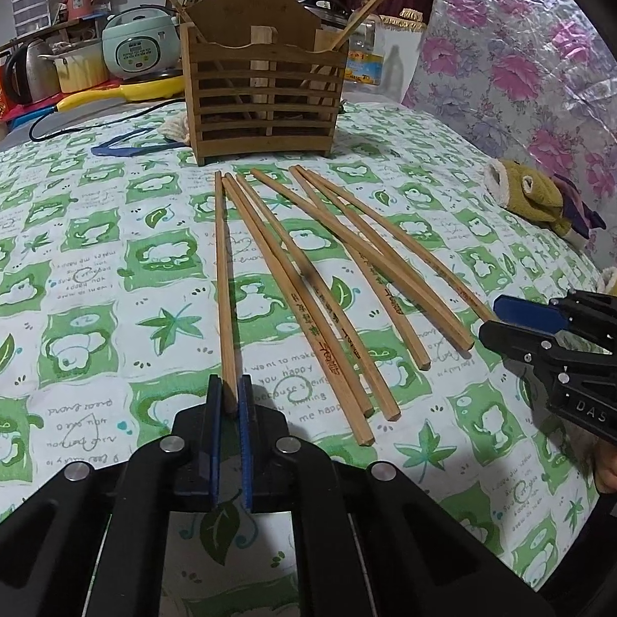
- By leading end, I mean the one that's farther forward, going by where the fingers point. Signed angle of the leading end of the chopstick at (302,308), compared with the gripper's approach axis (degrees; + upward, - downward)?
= 35
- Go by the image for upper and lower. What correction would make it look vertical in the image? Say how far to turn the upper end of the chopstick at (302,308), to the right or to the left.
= Turn it 29° to the right.
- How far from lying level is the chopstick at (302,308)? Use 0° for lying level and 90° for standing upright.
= 1°.
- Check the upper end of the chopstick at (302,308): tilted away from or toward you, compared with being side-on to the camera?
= Away from me.
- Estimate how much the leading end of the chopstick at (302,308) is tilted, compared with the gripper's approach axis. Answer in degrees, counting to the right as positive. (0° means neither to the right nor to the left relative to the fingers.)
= -19
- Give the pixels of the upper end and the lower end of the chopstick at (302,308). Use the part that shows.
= (224,176) and (370,444)
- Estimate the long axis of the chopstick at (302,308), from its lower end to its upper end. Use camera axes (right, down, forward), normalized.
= [-0.42, -0.74, 0.52]
